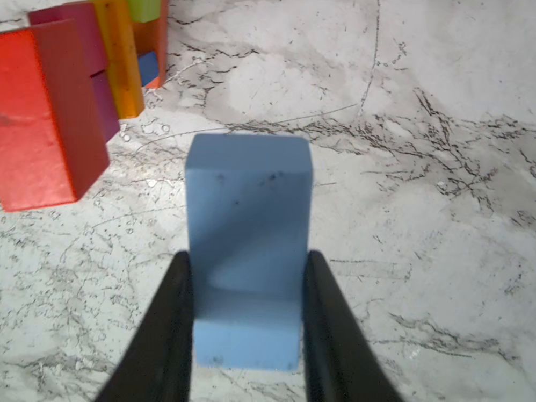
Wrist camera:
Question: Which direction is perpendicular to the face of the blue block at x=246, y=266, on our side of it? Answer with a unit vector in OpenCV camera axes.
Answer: x=0.00, y=0.58, z=-0.81

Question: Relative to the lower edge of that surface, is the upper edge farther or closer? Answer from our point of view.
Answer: Closer.

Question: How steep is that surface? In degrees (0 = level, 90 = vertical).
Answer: 5 degrees.

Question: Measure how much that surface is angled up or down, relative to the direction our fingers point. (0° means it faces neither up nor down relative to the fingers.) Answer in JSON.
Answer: {"direction": "up", "degrees": 10}

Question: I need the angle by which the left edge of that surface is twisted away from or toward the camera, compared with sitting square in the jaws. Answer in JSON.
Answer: {"direction": "away", "degrees": 3}

